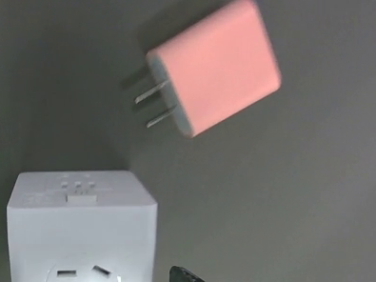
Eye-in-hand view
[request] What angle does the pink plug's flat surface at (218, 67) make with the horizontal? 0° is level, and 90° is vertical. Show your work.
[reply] Normal (right, down, forward): x=0.31, y=0.18, z=-0.93
Up: x=0.32, y=0.16, z=-0.93
Result: 1 deg.
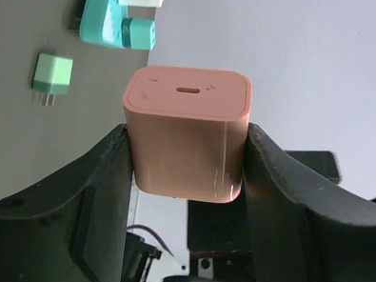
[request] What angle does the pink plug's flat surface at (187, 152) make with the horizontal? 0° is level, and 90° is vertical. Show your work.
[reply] Normal (right, down, forward): x=-0.12, y=0.70, z=-0.70
Up: x=0.95, y=0.25, z=-0.21
Result: 78 deg.
